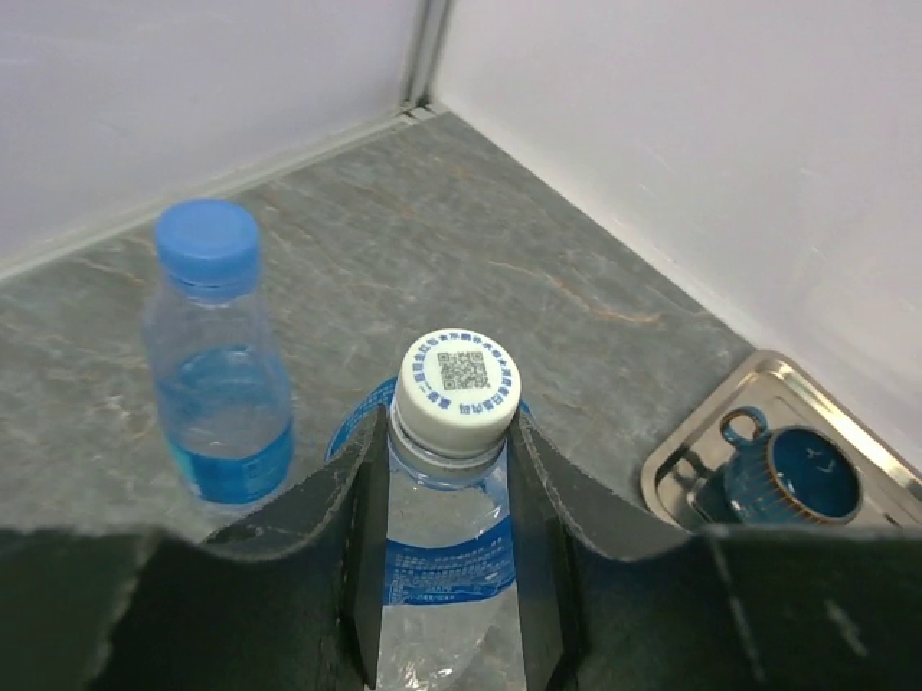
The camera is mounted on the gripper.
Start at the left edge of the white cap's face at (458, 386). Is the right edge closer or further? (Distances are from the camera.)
further

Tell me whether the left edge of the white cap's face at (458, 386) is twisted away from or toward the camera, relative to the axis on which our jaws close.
toward

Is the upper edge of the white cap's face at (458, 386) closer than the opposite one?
no

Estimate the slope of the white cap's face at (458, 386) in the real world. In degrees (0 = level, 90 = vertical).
5°

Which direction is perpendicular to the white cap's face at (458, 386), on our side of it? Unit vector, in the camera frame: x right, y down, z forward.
x=0.23, y=-0.65, z=-0.73

